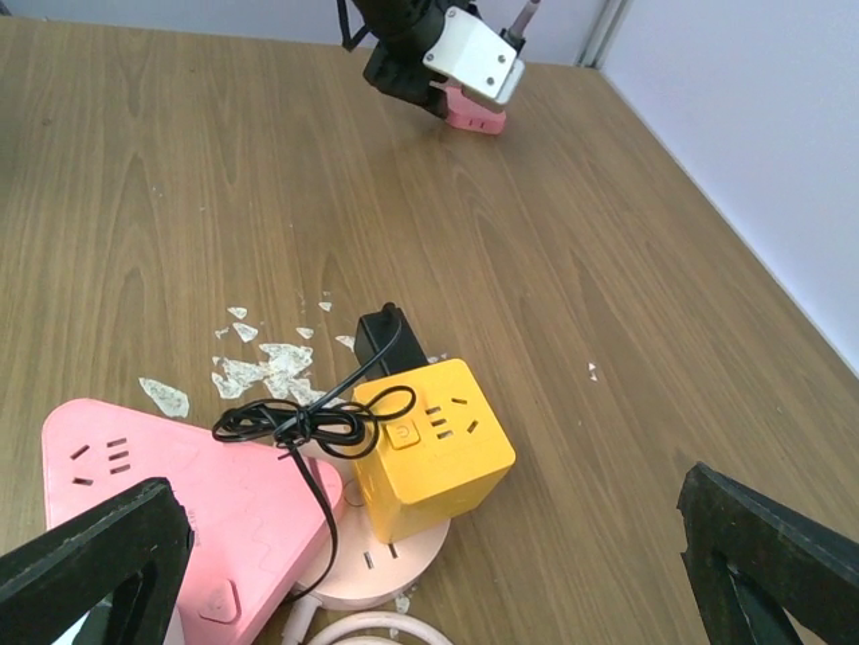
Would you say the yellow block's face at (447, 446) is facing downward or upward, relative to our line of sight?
Up
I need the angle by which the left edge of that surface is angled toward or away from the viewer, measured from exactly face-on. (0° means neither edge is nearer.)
17° toward
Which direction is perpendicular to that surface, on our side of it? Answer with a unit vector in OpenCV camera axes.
(0.23, -0.61, -0.76)
